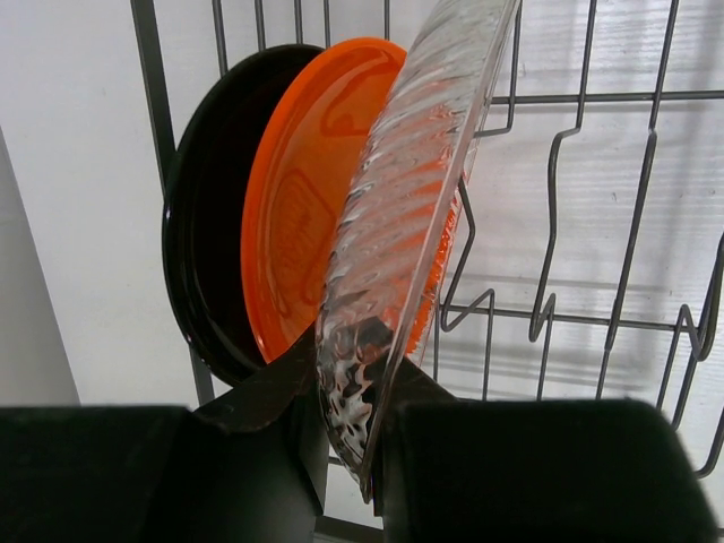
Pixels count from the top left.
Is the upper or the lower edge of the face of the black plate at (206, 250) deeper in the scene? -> Lower
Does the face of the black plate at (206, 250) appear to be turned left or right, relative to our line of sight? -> Right
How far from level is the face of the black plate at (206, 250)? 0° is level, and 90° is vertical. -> 54 degrees
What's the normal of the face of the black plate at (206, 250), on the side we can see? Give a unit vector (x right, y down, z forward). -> (0.60, 0.20, -0.78)
